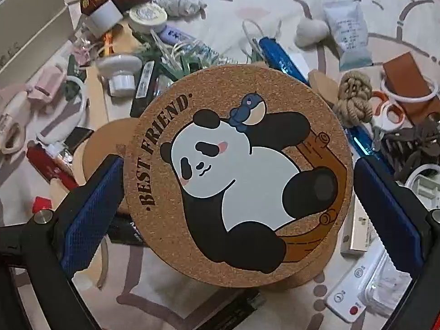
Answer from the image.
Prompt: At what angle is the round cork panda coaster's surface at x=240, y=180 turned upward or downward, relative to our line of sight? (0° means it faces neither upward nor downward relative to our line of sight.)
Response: 4 deg down

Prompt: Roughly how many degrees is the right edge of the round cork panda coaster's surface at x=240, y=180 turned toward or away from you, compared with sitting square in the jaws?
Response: 3 deg away

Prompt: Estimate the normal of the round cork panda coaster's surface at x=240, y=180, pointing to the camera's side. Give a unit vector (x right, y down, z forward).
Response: [-0.03, 0.02, -1.00]

